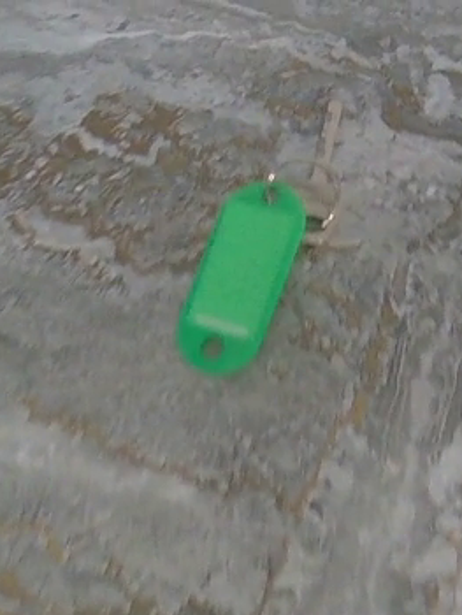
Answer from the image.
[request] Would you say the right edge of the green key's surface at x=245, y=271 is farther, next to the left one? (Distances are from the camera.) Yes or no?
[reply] no
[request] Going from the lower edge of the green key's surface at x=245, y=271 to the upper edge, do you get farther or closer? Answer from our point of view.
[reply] farther
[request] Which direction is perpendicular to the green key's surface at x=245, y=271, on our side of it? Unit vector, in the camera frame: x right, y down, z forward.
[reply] [-0.20, -0.29, -0.94]
